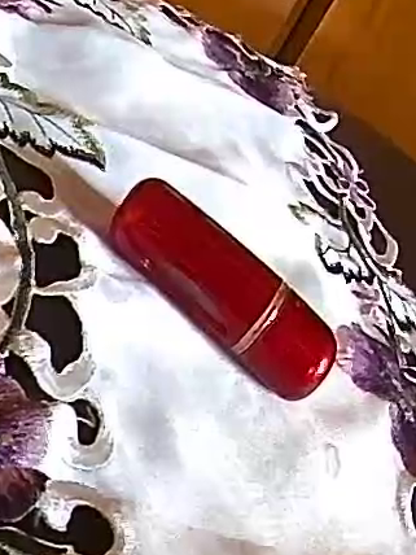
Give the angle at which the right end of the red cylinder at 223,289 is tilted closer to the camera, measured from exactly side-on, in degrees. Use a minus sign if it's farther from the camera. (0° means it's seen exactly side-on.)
1
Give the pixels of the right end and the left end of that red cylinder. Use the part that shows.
321,381 and 118,205
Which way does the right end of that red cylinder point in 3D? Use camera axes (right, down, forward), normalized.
x=0.79, y=0.61, z=-0.03
